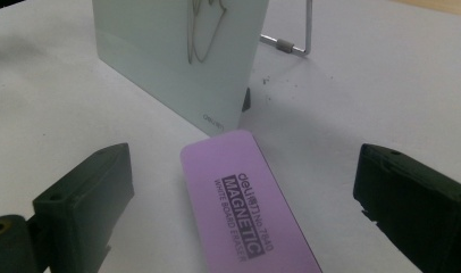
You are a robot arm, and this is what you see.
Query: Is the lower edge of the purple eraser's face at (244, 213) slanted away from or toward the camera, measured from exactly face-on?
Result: toward
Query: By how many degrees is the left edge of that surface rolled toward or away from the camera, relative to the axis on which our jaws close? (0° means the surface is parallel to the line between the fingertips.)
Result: 6° away
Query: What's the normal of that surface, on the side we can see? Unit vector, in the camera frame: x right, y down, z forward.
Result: (-0.07, -0.61, -0.79)
